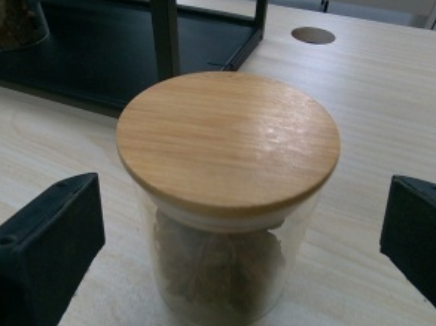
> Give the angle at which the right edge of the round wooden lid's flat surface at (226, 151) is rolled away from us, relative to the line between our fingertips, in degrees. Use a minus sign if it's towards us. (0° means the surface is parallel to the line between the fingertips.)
1
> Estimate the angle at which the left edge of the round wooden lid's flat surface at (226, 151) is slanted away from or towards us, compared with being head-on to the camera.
Towards by 5 degrees.
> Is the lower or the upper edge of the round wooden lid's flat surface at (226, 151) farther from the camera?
Upper.
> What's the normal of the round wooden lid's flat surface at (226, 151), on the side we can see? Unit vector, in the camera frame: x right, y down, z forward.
(0.04, -0.73, -0.68)
